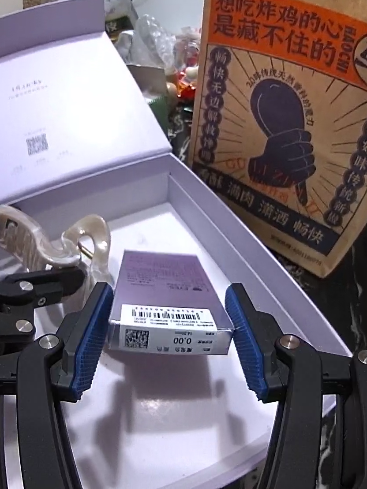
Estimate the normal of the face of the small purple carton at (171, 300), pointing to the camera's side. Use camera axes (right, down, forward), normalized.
(0.13, -0.95, -0.29)
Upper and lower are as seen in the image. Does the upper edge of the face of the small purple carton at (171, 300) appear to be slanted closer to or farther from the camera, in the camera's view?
Farther
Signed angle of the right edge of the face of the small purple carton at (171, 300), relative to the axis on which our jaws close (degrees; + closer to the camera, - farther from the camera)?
-7
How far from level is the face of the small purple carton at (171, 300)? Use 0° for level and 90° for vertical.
34°
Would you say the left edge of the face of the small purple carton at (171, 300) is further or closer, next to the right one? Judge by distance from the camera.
Closer
